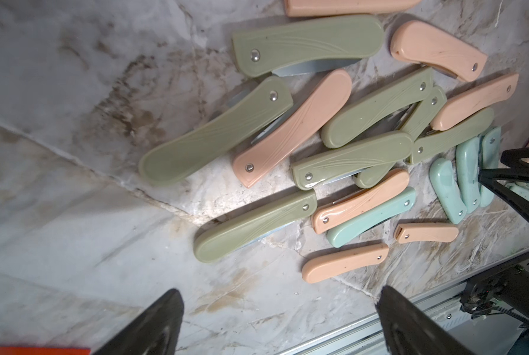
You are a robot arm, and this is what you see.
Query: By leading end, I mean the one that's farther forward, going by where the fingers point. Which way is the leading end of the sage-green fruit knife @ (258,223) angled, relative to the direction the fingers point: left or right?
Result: Right
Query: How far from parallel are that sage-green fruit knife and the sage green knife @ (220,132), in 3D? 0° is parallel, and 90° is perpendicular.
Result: 13°
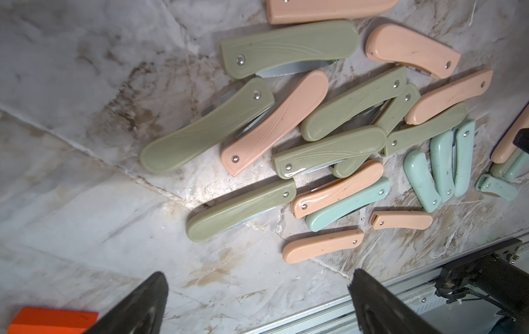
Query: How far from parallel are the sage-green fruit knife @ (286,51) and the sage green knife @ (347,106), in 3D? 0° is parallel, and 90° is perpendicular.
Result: 15°
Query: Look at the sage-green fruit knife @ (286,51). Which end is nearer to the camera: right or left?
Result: Left
